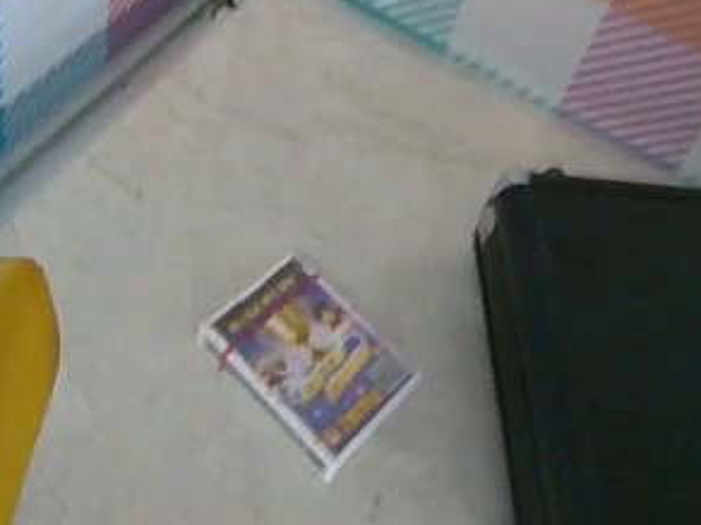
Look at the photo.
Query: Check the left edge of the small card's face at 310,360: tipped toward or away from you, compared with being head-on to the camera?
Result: Toward.
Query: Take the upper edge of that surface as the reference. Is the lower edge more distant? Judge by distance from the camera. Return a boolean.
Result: False
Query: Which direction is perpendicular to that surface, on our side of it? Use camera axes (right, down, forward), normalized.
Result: (0.18, -0.52, -0.84)
